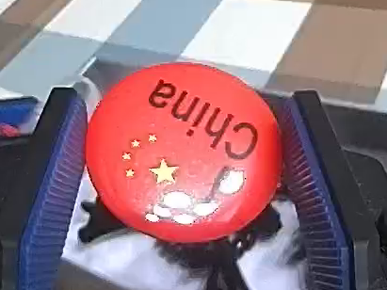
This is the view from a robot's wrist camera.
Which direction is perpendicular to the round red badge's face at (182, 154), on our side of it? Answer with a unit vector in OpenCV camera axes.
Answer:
x=0.07, y=-0.38, z=-0.92
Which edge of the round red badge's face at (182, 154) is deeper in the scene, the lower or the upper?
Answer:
Upper.
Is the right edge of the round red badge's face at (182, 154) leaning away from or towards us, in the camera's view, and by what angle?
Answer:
3 deg away.
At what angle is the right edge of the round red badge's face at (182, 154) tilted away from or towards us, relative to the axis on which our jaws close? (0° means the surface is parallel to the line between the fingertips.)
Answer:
3 deg away.
